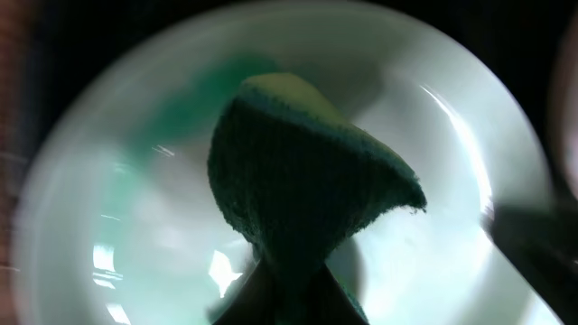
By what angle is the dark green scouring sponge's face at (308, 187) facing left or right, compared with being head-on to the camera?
left by 3 degrees

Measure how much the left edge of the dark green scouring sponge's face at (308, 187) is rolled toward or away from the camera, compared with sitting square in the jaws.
away from the camera by 6 degrees

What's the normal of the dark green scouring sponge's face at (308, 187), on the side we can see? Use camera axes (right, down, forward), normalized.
x=-0.12, y=0.06, z=-0.99

